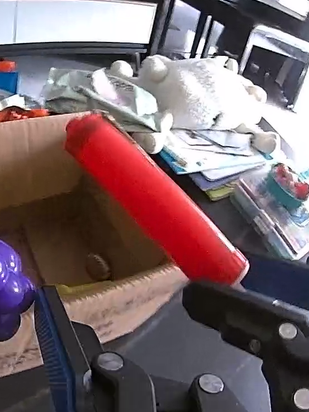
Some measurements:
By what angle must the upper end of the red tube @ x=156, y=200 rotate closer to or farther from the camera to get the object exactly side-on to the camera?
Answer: turn it 8° closer to the camera
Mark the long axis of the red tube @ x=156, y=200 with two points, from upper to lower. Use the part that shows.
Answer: x=71, y=120 and x=233, y=287
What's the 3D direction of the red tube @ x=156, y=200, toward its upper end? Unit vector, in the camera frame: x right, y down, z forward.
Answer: [-0.71, -0.70, 0.12]
